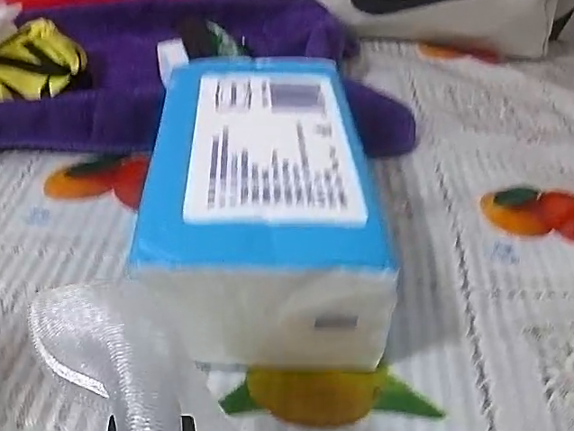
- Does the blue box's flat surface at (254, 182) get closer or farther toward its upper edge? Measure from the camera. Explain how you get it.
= Normal (right, down, forward): [0.04, -0.76, -0.64]
Result: Farther.
